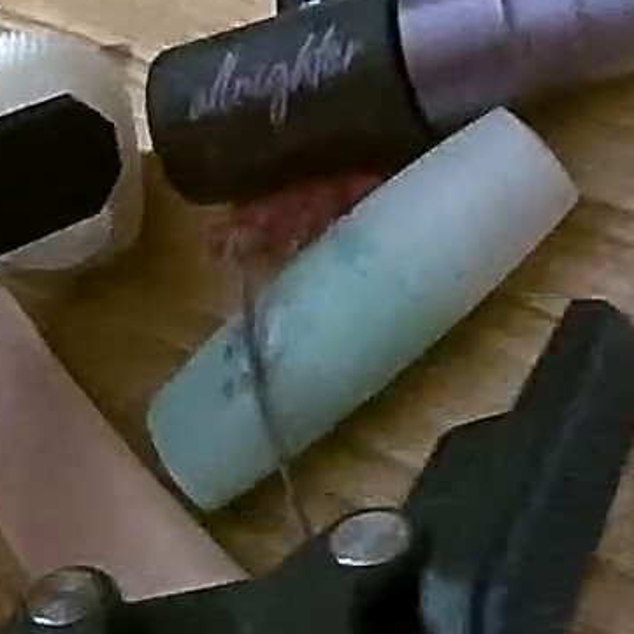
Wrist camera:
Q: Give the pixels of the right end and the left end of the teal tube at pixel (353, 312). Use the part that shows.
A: (548, 150) and (164, 476)
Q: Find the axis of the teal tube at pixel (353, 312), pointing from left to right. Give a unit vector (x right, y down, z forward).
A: x=0.76, y=-0.63, z=-0.14
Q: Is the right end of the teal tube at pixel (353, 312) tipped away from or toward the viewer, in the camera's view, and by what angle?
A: toward by 7°
